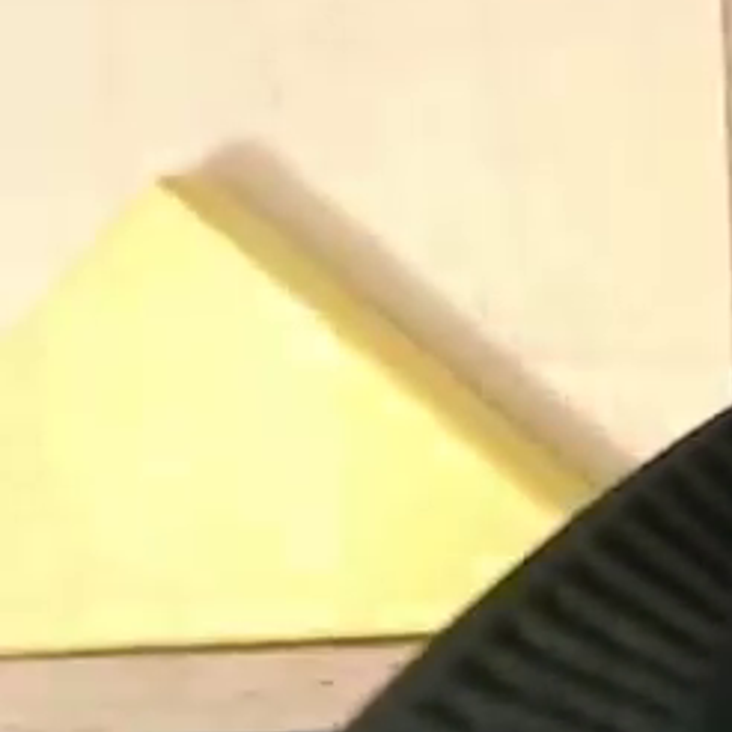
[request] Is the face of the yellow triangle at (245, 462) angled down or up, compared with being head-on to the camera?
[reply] down
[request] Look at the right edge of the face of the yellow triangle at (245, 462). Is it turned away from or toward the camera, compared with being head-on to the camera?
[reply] toward the camera
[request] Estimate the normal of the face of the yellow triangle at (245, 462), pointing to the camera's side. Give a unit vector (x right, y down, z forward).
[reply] x=-0.33, y=0.26, z=-0.91
